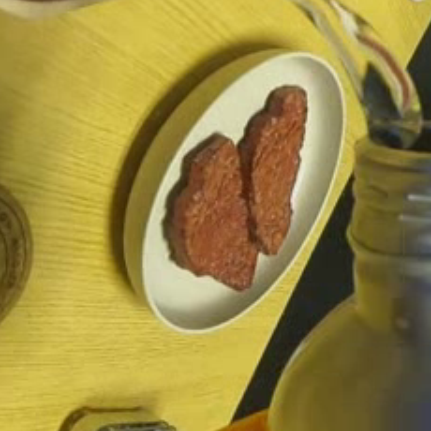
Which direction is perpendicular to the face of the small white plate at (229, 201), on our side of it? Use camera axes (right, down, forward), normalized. x=0.78, y=0.31, z=-0.55
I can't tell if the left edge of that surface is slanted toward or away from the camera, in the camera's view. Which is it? Toward.
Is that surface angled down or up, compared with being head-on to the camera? Down.
